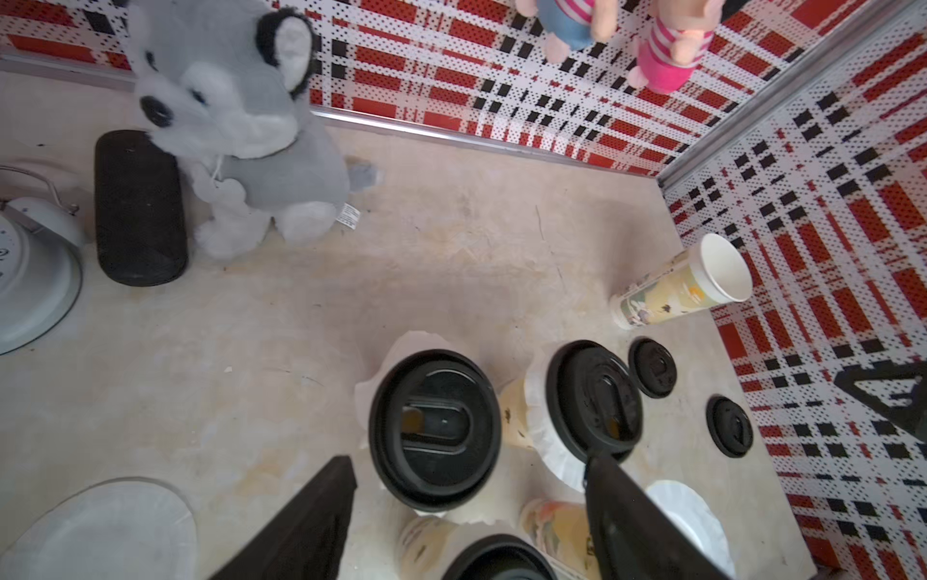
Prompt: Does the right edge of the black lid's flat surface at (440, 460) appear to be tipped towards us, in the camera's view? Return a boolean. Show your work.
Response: Normal (right, down, forward): (0.39, -0.34, -0.85)
Result: False

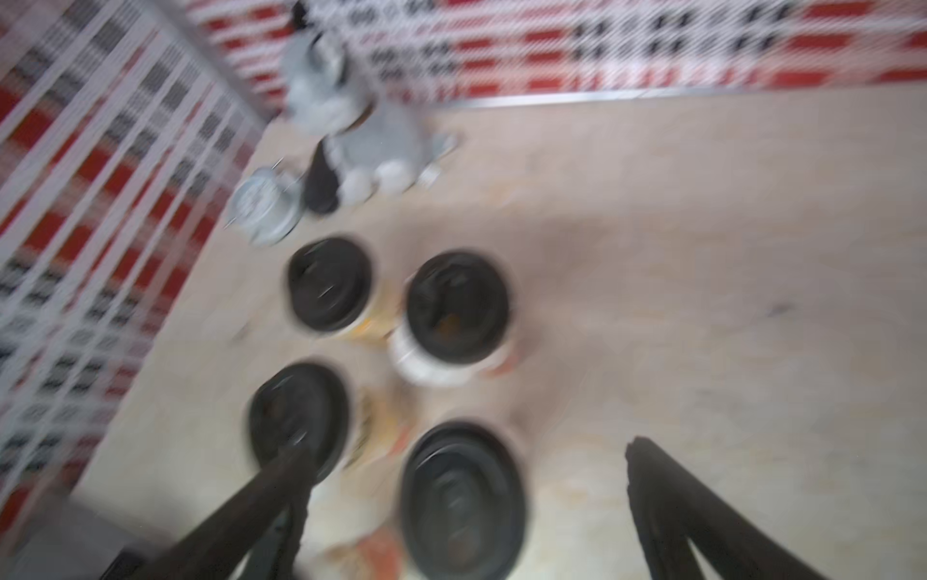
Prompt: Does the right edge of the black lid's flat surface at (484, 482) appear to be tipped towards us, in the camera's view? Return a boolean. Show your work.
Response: Normal (right, down, forward): (-0.24, -0.41, -0.88)
Result: True

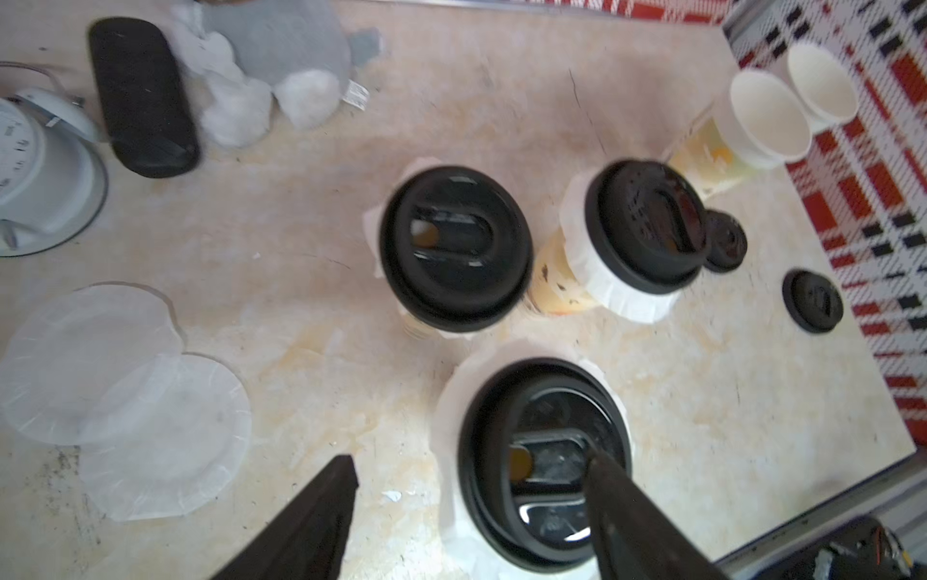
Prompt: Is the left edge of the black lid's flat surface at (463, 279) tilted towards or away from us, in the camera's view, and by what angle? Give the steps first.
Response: Normal (right, down, forward): (0.27, -0.24, -0.93)
Result: Towards by 16°

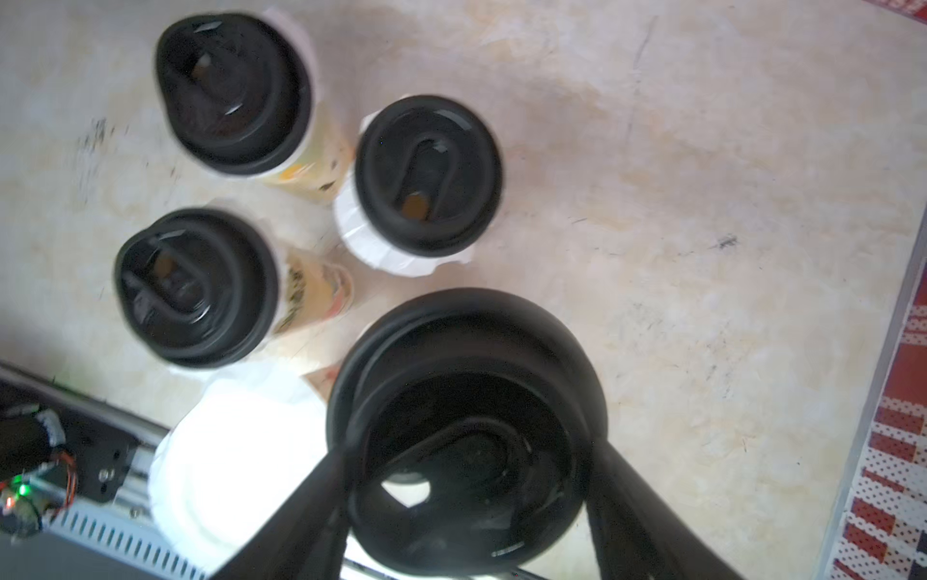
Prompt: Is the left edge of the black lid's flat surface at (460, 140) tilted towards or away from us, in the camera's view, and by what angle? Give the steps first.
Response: Normal (right, down, forward): (0.07, -0.02, -1.00)
Result: Towards by 4°

